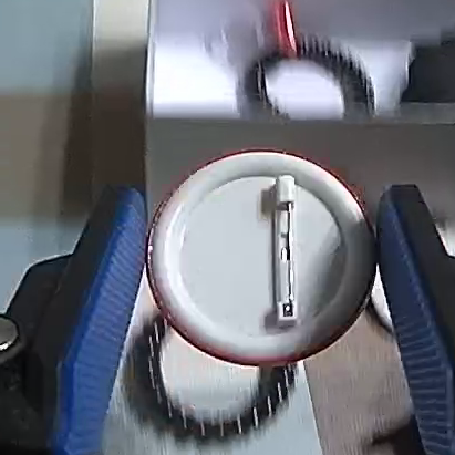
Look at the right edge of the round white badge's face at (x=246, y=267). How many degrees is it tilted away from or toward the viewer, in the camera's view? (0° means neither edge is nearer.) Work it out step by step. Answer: Normal (right, down, forward): x=0.00, y=-0.32, z=-0.95
Result: Away by 1°
